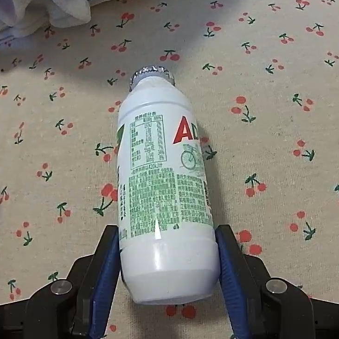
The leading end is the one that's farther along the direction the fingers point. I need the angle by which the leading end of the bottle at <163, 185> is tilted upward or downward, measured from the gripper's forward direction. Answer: upward by 46 degrees
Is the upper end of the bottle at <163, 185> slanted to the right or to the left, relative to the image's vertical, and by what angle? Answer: to the left by 4 degrees
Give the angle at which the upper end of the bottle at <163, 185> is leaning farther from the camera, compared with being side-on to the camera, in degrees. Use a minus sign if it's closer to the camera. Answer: 29
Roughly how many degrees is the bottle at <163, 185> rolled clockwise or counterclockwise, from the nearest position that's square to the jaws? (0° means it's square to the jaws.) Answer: counterclockwise by 6 degrees
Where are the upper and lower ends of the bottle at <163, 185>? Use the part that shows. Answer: <155, 65> and <172, 305>
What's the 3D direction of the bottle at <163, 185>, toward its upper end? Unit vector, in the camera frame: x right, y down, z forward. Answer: x=-0.07, y=-0.88, z=0.46
